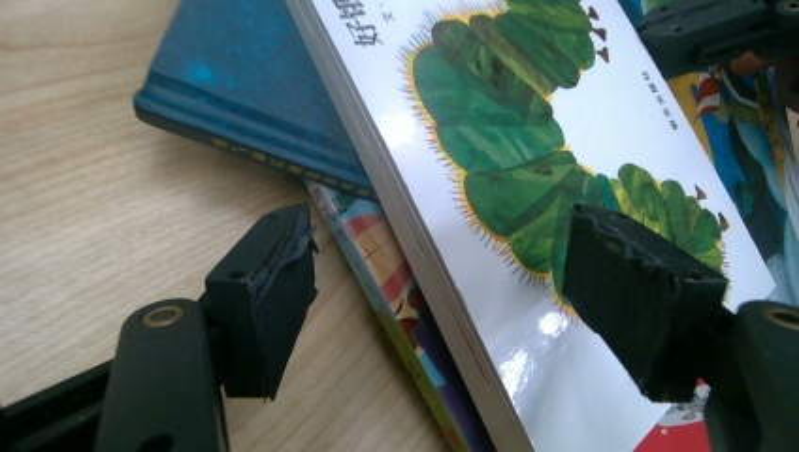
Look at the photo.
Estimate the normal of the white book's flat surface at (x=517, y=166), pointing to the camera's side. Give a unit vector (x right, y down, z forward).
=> [0.38, -0.25, -0.89]
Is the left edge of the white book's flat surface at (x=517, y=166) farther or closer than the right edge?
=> closer
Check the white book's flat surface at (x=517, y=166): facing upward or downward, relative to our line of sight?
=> up
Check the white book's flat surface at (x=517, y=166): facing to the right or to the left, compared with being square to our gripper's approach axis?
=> right
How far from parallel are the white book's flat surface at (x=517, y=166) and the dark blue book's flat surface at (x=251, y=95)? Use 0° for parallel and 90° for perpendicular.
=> 1 deg
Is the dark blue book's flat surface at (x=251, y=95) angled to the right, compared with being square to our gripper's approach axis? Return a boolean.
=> true
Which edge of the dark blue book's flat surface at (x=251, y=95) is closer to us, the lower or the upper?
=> lower
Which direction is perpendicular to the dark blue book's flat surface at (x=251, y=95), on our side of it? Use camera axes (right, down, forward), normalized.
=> [0.40, -0.27, -0.88]
